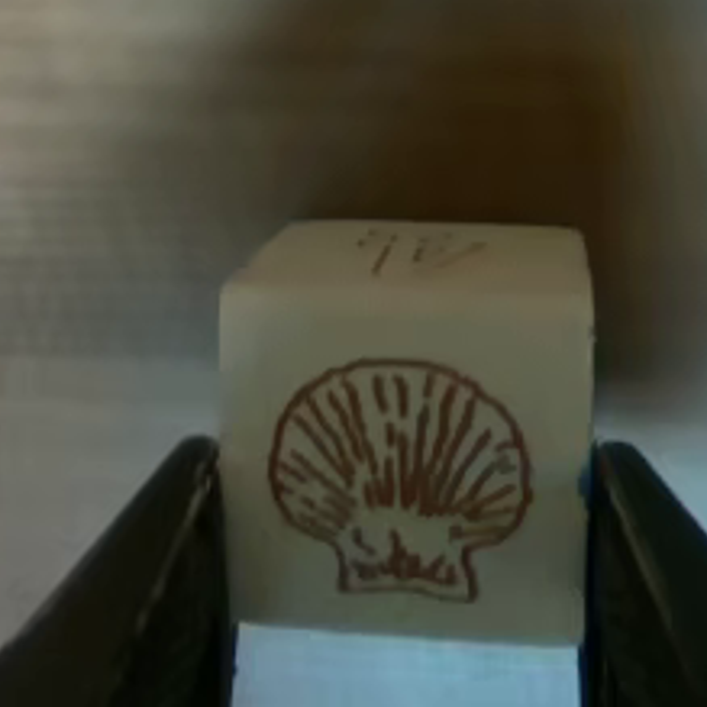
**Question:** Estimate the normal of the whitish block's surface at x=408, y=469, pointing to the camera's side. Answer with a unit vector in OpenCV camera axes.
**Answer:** (-0.19, 0.25, -0.95)

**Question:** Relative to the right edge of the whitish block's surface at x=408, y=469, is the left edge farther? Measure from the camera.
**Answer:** Yes.

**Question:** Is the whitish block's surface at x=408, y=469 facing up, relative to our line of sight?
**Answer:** No.

